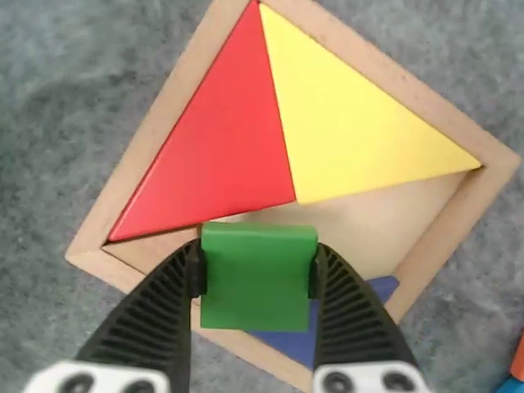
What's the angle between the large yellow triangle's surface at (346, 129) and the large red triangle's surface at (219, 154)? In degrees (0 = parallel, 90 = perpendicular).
1°

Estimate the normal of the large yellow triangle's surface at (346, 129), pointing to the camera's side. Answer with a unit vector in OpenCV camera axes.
x=0.05, y=0.18, z=-0.98

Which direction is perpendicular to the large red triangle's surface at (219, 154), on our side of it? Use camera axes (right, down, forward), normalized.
x=0.04, y=0.17, z=-0.98

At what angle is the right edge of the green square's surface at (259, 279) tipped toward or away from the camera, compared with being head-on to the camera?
toward the camera by 2°

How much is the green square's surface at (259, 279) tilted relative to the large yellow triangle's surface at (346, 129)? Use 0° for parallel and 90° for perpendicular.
6°

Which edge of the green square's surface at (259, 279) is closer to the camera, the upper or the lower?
the upper edge

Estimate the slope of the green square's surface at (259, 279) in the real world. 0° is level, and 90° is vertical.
5°

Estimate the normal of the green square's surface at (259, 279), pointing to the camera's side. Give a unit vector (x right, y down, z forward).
x=-0.03, y=0.23, z=-0.97

